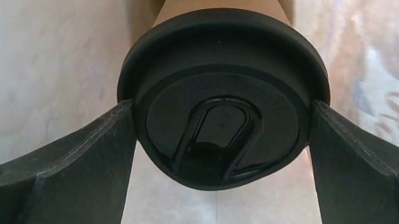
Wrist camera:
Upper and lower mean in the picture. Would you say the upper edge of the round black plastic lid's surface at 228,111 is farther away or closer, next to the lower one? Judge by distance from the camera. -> closer
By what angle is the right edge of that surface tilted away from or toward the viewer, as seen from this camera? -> 0°
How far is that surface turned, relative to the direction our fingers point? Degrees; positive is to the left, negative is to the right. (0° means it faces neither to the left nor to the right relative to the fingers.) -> 0
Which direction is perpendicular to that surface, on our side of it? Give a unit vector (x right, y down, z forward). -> x=-0.06, y=0.66, z=-0.75
